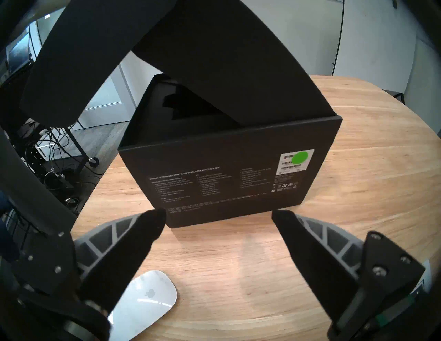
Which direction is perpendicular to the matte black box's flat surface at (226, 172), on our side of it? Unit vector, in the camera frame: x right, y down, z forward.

(0.16, 0.72, -0.68)

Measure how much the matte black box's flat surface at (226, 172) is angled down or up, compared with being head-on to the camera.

48 deg down

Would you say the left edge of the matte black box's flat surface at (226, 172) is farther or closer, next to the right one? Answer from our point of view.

closer

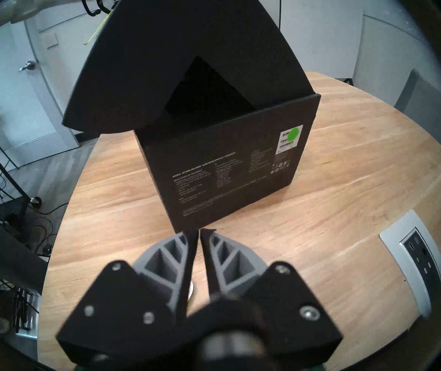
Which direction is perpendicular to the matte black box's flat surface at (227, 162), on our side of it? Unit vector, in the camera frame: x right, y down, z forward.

(0.50, 0.64, -0.58)

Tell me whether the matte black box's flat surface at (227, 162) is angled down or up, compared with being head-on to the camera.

down

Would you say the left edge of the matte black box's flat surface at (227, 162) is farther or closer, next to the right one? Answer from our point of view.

closer

